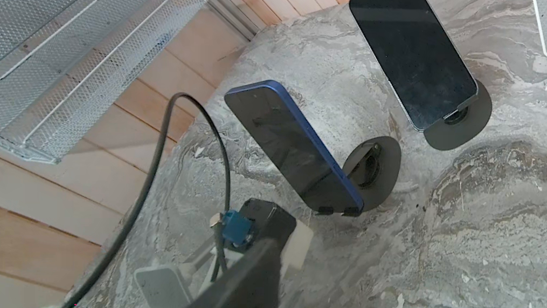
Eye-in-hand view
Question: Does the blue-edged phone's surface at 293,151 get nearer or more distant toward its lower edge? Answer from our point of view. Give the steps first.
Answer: Normal (right, down, forward): x=-0.56, y=0.70, z=-0.43
Result: More distant.

